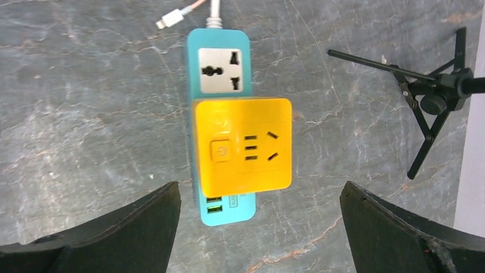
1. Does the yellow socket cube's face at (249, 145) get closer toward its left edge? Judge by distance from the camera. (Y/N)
Y
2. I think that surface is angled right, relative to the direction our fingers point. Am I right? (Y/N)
Y
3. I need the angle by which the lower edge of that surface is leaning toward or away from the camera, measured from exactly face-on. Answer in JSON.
{"direction": "away", "degrees": 9}
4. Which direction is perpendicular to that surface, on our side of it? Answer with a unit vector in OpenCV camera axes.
(0.23, 0.13, -0.97)
